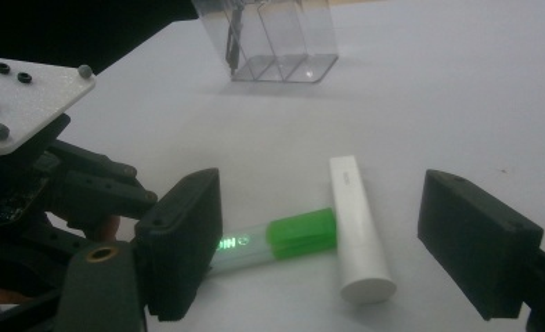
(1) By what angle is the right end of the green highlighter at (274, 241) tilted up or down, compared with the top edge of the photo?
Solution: 13 deg up
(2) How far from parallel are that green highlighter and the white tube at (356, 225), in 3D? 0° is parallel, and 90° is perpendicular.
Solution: 90 deg
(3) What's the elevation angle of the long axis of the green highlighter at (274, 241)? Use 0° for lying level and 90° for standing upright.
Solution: 4 deg
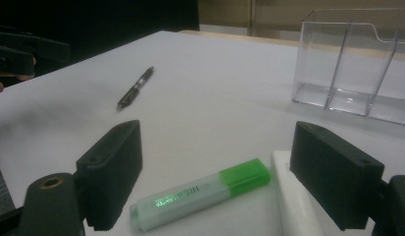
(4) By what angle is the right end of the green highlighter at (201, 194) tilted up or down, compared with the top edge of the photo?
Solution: 21 deg up
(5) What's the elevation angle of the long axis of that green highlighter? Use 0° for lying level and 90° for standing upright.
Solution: 1 deg
